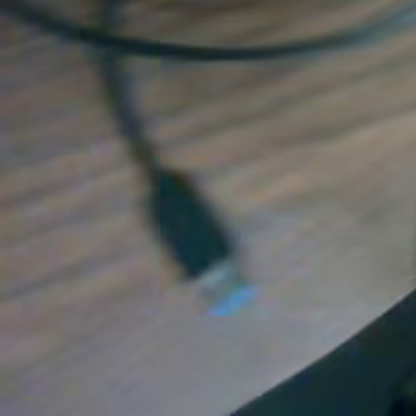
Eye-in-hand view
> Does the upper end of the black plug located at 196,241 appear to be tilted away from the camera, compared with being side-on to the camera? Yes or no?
yes
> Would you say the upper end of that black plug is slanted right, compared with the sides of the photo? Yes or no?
no
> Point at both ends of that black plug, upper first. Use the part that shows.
156,173 and 236,309
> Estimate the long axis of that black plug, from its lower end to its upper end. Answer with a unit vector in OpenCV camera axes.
[-0.48, -0.86, 0.17]
